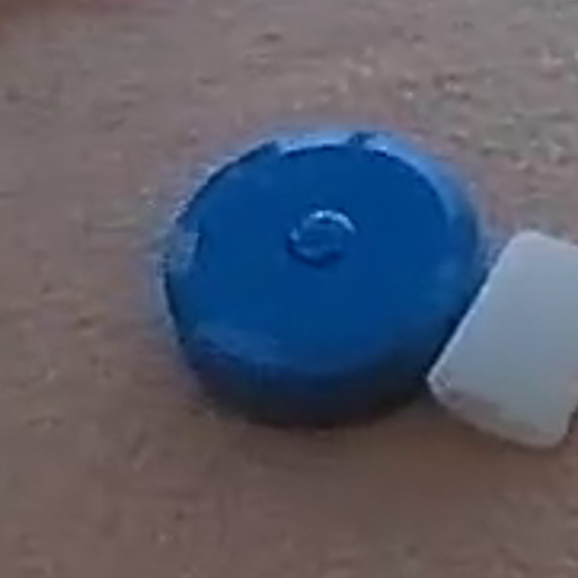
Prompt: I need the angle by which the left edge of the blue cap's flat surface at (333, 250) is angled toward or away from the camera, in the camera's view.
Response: 6° away.

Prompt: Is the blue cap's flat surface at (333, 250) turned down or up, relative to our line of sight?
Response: Up.

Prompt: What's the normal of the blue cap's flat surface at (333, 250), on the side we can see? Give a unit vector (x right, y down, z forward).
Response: [-0.10, -0.63, -0.77]

